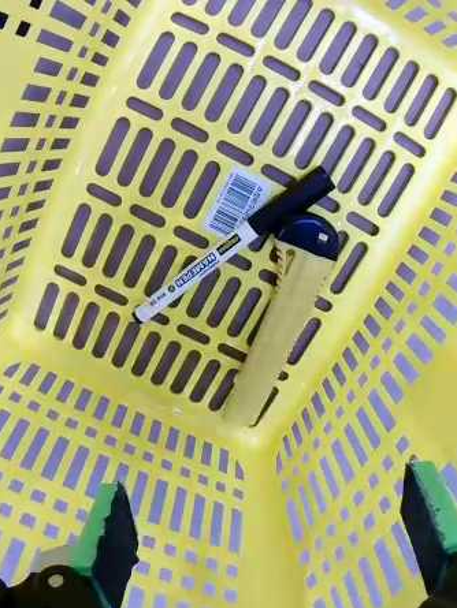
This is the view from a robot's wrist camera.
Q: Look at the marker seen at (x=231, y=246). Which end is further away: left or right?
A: Left.
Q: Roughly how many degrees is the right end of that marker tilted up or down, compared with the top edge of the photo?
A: Up by 37°.
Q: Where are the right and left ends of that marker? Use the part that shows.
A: (x=328, y=175) and (x=135, y=319)
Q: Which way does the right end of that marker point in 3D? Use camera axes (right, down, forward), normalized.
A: x=0.79, y=-0.57, z=-0.25
